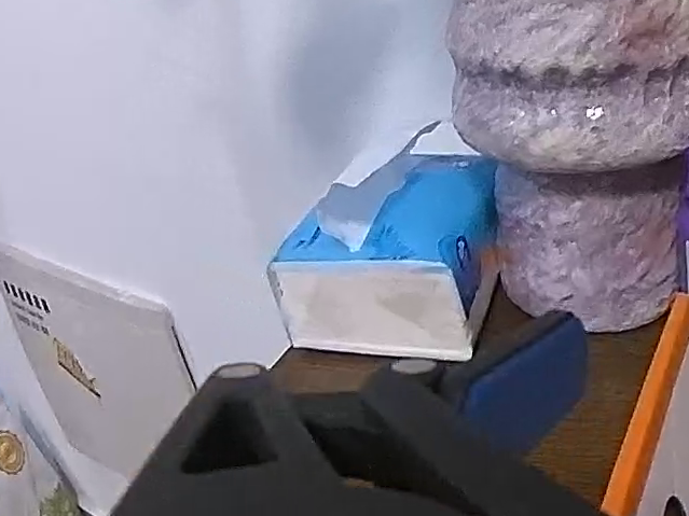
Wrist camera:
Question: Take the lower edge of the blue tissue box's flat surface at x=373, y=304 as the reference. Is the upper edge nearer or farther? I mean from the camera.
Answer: nearer

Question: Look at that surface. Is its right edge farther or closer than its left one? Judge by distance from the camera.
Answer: closer

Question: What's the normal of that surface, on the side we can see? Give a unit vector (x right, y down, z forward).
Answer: [-0.37, 0.48, -0.79]

